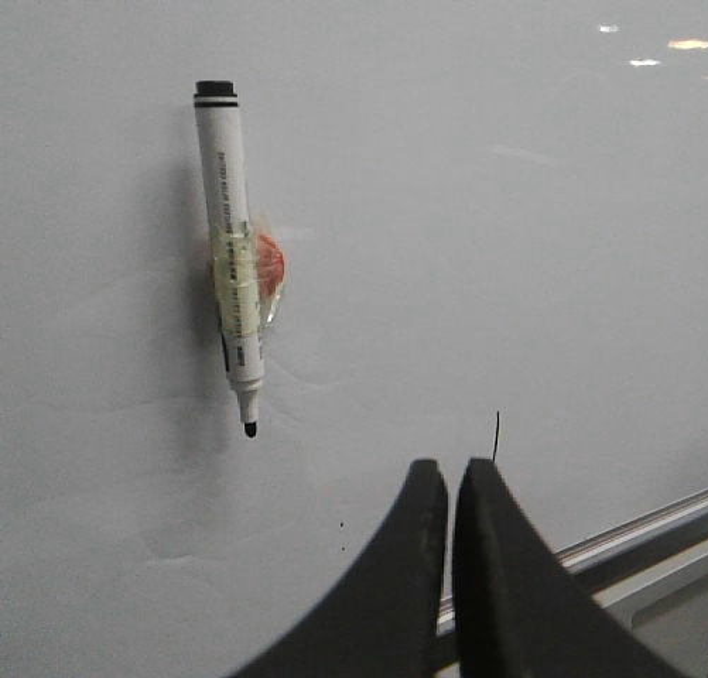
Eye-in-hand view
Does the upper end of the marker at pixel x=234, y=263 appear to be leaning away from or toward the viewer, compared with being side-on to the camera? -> toward
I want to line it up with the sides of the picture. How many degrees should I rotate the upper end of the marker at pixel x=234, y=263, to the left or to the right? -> turn it 6 deg right
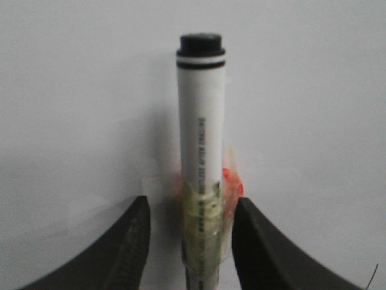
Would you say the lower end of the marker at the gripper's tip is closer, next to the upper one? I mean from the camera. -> no
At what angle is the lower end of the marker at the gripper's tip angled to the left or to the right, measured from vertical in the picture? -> 0 deg
